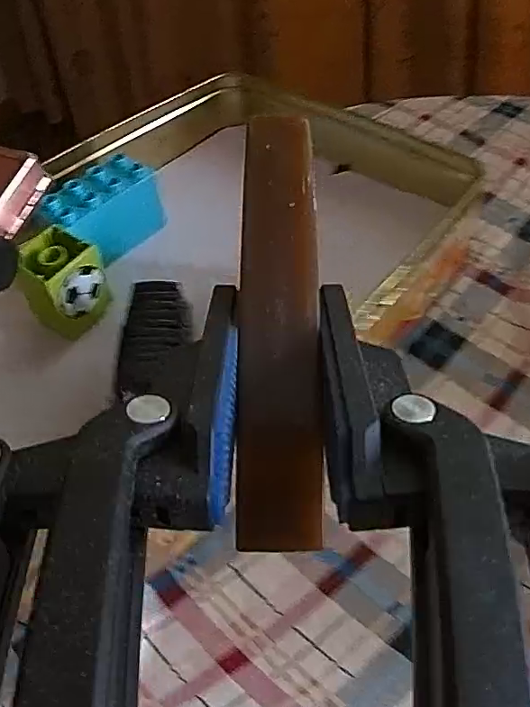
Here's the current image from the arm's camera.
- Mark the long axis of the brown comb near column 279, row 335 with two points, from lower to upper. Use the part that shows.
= column 280, row 551 and column 278, row 116
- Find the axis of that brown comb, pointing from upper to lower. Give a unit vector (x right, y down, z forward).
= (-0.01, 0.96, -0.27)
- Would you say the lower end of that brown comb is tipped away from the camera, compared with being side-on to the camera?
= no
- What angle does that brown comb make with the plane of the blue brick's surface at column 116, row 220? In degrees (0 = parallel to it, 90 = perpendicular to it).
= 35 degrees
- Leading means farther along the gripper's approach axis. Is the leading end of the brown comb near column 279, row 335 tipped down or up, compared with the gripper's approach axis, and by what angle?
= 39 degrees up
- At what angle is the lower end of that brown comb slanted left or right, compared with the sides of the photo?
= 0 degrees
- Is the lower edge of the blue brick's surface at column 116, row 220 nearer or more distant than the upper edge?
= more distant
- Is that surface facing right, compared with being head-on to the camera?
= yes
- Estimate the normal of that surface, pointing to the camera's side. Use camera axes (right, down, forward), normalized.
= (0.76, 0.48, -0.43)
